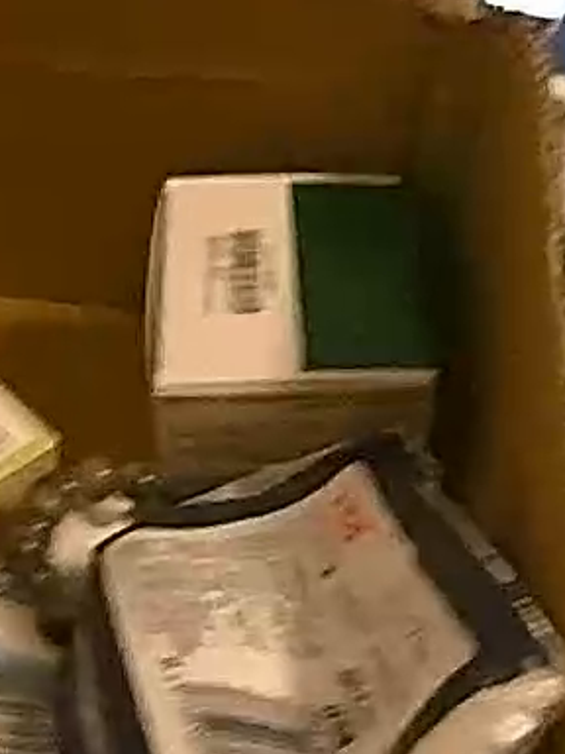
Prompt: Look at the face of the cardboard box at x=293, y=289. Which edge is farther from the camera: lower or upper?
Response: the upper edge

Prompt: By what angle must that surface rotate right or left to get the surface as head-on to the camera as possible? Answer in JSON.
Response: {"turn": "left", "degrees": 2}

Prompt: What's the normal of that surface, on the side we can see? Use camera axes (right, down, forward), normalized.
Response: x=0.02, y=-0.68, z=-0.74

